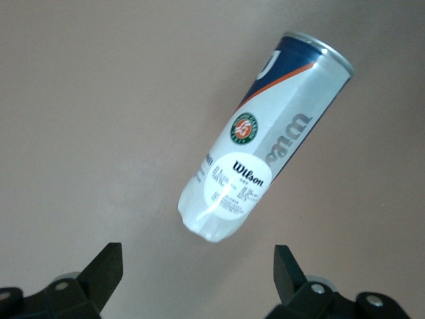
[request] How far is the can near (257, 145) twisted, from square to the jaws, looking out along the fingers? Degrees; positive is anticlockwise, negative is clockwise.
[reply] -33
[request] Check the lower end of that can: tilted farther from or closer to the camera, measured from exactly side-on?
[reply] farther
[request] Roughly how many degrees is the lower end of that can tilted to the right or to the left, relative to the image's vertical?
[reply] 34 degrees left
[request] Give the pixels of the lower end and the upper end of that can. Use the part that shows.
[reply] (196, 234) and (326, 44)
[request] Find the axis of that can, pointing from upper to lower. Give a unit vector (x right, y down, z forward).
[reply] (-0.52, 0.81, 0.26)
